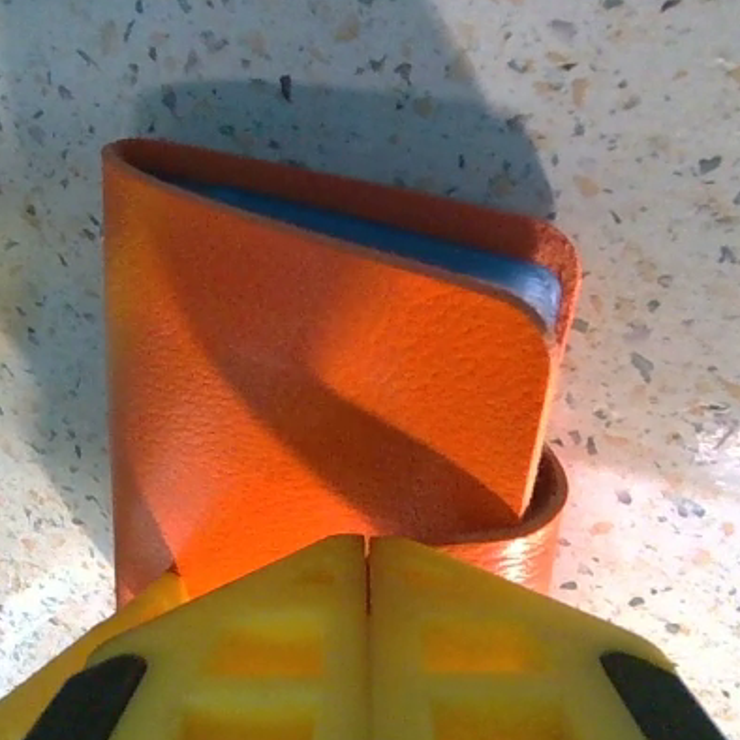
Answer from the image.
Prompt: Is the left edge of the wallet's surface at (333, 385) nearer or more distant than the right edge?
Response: more distant

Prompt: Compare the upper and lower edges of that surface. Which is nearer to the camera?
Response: the upper edge

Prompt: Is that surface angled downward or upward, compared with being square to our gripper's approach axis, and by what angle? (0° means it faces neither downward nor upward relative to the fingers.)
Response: 4 degrees upward

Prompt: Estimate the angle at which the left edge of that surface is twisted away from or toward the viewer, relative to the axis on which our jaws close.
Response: 21 degrees away from the viewer

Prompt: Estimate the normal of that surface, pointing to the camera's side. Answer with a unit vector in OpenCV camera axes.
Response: x=-0.35, y=0.44, z=-0.83

